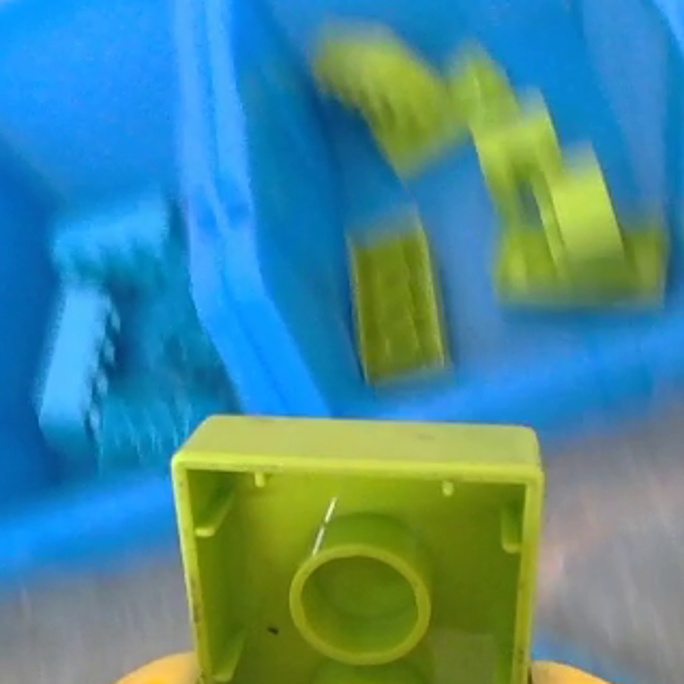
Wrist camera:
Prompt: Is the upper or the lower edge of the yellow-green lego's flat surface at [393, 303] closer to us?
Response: Lower

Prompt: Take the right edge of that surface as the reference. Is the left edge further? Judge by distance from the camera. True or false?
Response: True

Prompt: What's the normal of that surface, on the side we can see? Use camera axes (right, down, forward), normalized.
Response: (-0.33, -0.50, -0.80)

